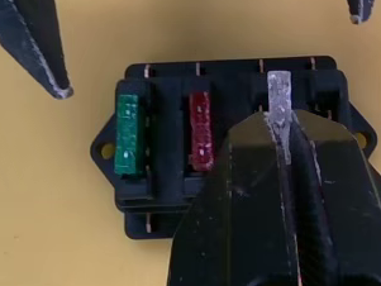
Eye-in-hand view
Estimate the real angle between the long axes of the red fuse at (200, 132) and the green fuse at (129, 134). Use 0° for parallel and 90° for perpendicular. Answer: 1°
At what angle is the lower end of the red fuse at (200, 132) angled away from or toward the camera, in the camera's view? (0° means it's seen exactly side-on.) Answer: 7° toward
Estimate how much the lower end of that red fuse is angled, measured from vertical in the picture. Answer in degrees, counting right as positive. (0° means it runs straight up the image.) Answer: 2
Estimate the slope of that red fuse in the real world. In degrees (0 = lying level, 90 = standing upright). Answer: 1°
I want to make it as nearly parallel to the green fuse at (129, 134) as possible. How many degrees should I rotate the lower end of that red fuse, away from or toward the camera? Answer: Turn it 1° toward the camera
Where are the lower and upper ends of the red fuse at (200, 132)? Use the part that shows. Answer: (202, 171) and (199, 92)
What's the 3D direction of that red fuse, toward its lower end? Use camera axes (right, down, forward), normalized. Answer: x=0.04, y=0.99, z=-0.10
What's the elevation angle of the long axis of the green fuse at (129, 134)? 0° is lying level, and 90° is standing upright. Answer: 1°
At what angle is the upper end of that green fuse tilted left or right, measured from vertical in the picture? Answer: 1° left
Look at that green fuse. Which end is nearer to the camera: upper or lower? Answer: Lower
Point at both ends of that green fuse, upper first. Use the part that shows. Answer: (129, 94) and (129, 175)
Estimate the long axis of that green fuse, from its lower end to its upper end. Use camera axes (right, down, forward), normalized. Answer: x=-0.04, y=-0.99, z=0.13
